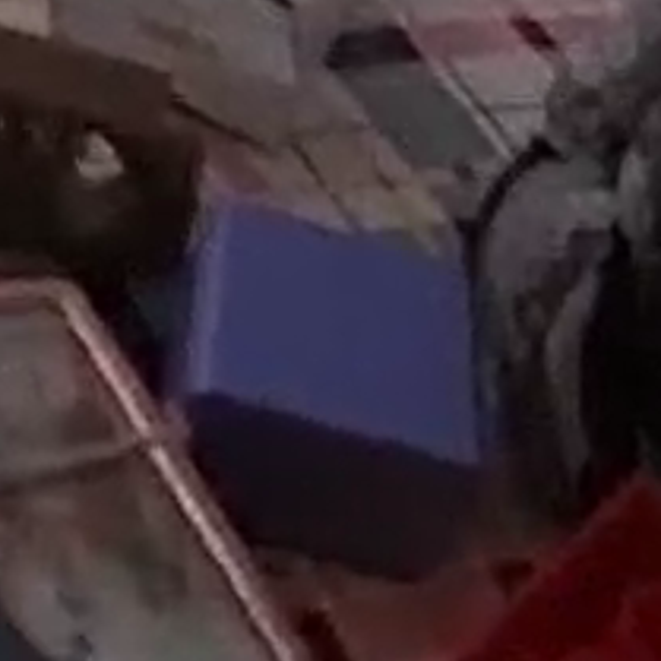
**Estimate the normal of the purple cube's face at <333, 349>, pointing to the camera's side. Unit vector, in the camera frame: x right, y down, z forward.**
[0.30, -0.74, -0.60]

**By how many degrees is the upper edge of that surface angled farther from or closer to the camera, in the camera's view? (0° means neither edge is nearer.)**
Farther from the camera by 50 degrees.

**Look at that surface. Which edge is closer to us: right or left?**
The left edge.

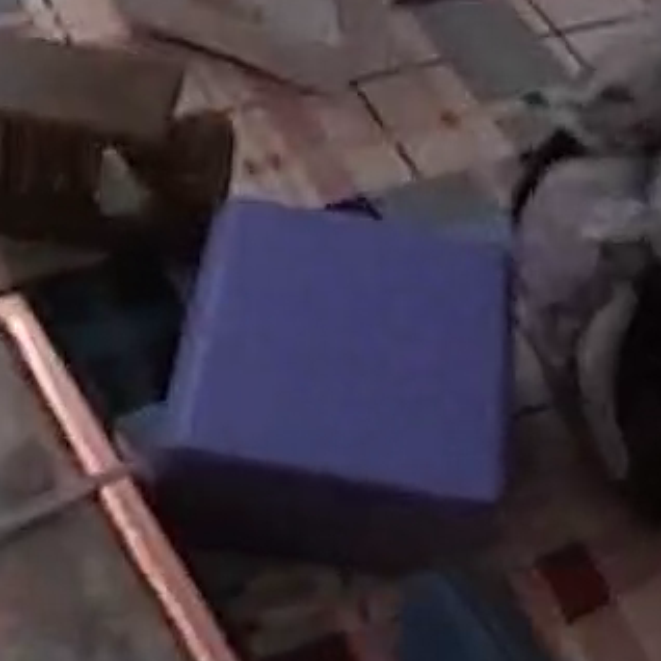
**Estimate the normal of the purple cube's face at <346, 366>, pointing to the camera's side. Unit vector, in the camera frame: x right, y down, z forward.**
[0.13, -0.60, -0.79]

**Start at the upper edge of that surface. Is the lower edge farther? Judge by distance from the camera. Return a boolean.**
False

